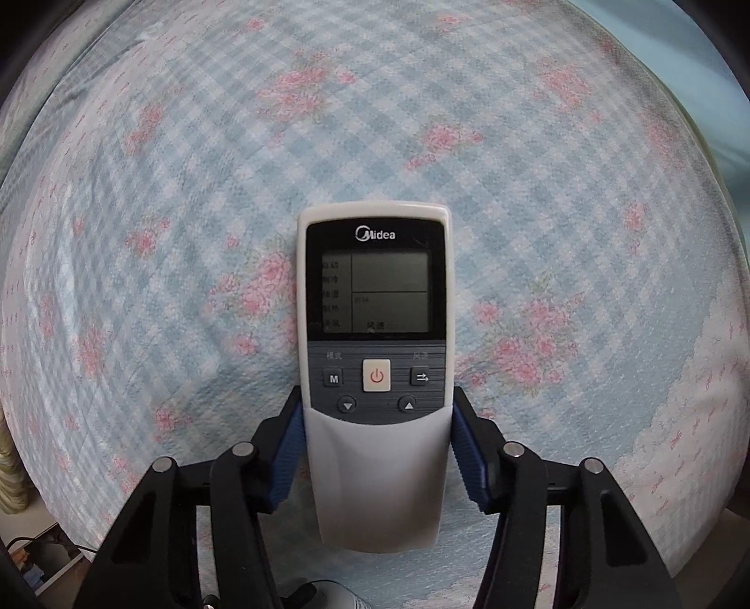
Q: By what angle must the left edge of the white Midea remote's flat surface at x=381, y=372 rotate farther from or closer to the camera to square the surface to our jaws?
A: Turn it closer to the camera by 3 degrees.
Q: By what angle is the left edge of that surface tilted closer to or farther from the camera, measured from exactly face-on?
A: Farther by 2 degrees.
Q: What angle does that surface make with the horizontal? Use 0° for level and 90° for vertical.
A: 1 degree.
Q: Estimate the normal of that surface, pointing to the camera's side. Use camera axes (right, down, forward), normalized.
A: x=-0.05, y=0.01, z=-1.00
